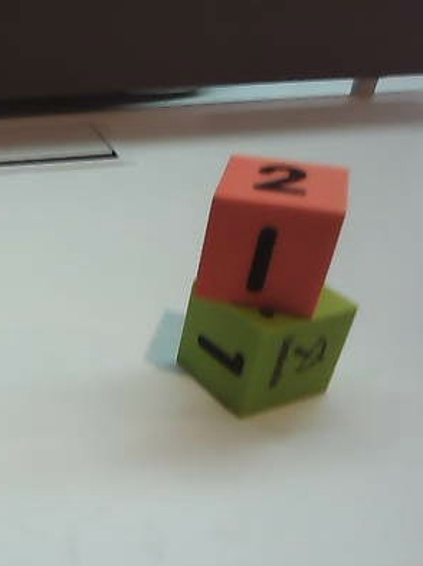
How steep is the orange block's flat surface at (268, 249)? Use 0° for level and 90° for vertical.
89 degrees
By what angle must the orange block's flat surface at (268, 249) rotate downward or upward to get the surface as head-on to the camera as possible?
turn it 26 degrees upward
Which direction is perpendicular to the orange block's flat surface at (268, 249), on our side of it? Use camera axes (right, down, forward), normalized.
x=-0.15, y=0.48, z=-0.87
